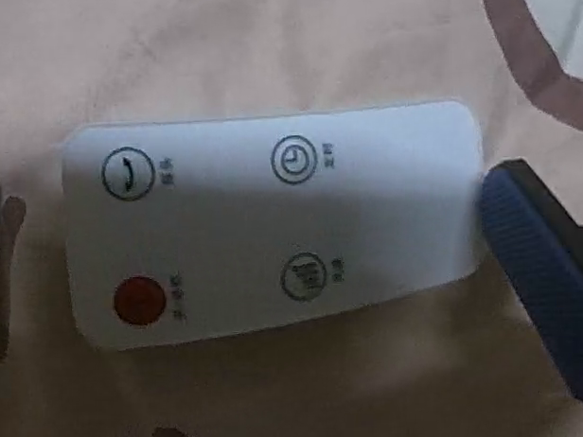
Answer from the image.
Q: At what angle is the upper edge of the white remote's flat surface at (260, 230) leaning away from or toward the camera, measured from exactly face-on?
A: 8 degrees toward the camera
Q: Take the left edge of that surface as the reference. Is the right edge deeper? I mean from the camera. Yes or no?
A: yes
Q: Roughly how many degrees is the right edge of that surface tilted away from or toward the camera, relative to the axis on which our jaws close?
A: 5 degrees away from the camera
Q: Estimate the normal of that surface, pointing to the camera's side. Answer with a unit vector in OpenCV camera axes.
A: (0.21, 0.12, -0.97)
